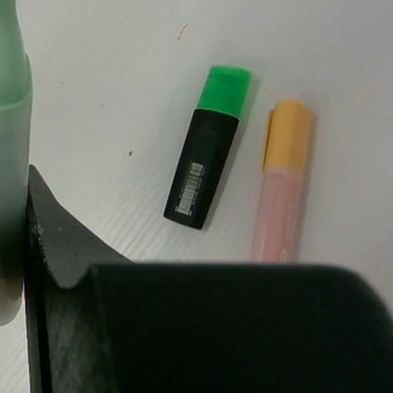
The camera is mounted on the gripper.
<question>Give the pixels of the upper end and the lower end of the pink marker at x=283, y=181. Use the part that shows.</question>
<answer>x=294, y=100 and x=271, y=264</answer>
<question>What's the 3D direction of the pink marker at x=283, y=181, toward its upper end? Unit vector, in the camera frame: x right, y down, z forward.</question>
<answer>(0.19, -0.97, 0.14)</answer>
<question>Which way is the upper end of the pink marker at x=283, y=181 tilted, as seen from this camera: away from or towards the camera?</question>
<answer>away from the camera</answer>
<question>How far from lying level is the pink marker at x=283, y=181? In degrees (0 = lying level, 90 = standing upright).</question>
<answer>2 degrees</answer>
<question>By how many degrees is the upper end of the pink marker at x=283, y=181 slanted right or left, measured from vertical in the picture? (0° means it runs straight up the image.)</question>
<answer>right by 8 degrees</answer>
